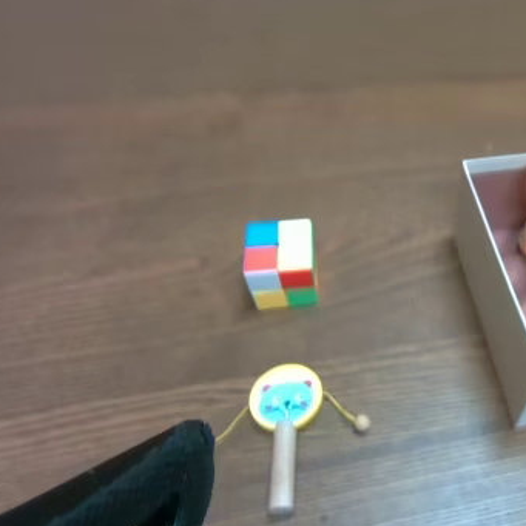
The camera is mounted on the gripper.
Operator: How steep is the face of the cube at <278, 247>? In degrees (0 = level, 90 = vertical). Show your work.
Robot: Normal (right, down, forward): x=-0.20, y=-0.61, z=-0.76
Up: x=-0.19, y=-0.62, z=-0.76
Result: 0°.
